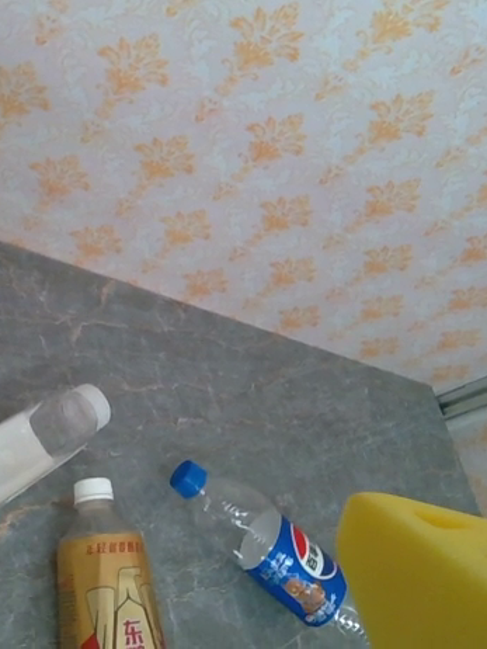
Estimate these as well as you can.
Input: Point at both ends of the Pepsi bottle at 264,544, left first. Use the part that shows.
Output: 177,466 and 371,639
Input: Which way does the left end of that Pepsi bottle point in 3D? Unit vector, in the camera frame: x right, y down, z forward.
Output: x=-0.74, y=-0.66, z=-0.14
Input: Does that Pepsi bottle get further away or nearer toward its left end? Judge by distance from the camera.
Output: Nearer.
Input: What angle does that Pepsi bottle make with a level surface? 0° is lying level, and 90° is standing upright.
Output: 5 degrees.
